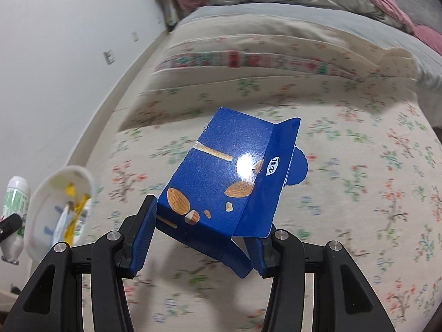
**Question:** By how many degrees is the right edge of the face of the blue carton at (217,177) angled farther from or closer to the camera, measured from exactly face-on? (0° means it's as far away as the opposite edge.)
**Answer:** closer by 7 degrees

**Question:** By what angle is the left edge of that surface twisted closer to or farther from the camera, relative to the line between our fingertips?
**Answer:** farther by 11 degrees

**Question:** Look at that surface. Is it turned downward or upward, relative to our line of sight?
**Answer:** up

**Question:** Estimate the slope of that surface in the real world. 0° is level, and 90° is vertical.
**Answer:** 1 degree

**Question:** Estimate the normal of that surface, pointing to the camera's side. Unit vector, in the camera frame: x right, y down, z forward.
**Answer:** [-0.09, -0.57, -0.81]

